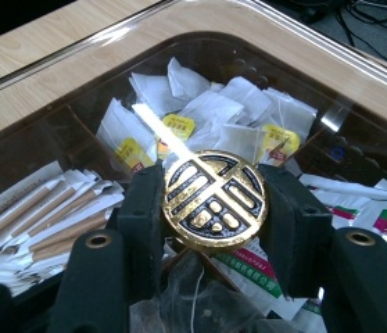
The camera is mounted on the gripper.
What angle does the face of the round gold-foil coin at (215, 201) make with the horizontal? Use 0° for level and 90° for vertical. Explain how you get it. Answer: Normal (right, down, forward): [-0.06, -0.58, -0.81]
Up: [-0.02, -0.56, -0.83]
Result: 2°
